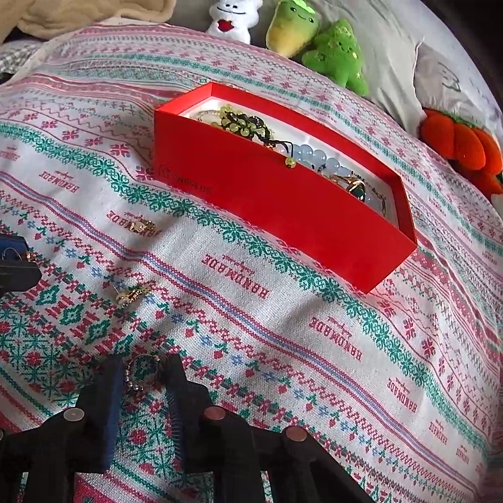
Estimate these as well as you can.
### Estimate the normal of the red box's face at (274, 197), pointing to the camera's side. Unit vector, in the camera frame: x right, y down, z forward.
[-0.35, 0.64, -0.68]

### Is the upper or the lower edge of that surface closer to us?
Upper

